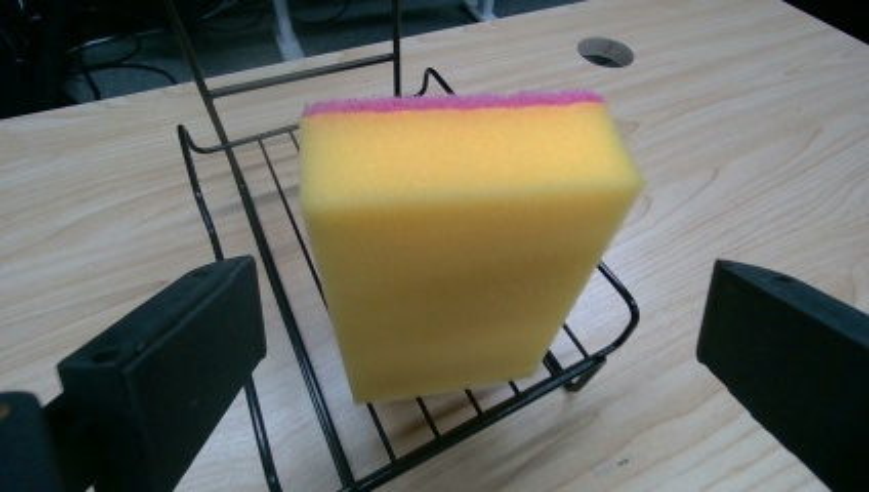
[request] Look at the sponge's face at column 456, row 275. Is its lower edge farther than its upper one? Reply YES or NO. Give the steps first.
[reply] Normal (right, down, forward): x=0.17, y=0.78, z=-0.60
Result: YES
